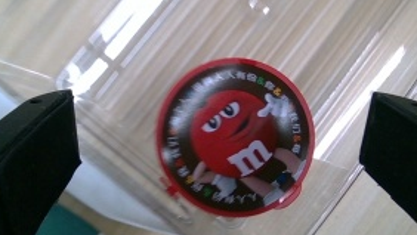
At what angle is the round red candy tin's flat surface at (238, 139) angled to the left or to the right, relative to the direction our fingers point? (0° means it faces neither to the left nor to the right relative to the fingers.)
2 deg left
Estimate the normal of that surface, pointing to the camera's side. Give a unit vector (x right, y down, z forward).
(0.00, -0.03, -1.00)
